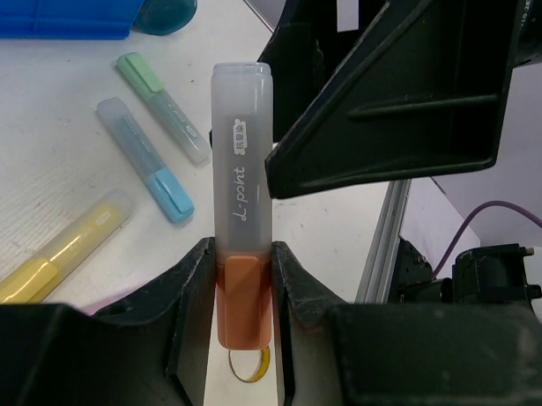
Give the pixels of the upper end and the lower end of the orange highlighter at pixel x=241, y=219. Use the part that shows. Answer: x=240, y=62 and x=243, y=379
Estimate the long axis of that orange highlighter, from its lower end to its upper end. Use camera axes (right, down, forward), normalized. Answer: (-0.01, -1.00, -0.05)
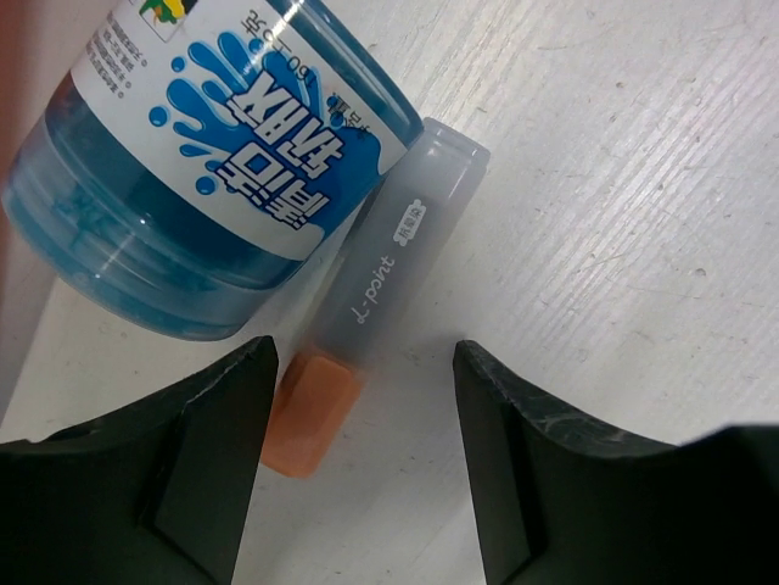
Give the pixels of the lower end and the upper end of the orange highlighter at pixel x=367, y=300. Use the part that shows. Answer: x=278, y=472 and x=455, y=131
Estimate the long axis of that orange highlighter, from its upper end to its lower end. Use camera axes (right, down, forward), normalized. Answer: (-0.46, 0.89, 0.04)
